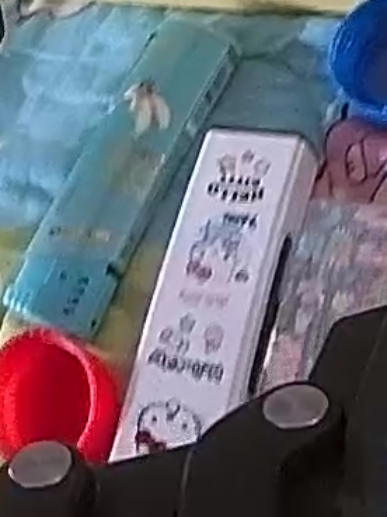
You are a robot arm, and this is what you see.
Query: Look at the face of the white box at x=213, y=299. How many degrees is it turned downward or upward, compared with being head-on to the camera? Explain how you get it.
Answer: Normal (right, down, forward): (-0.42, -0.42, -0.81)
Result: 24° upward
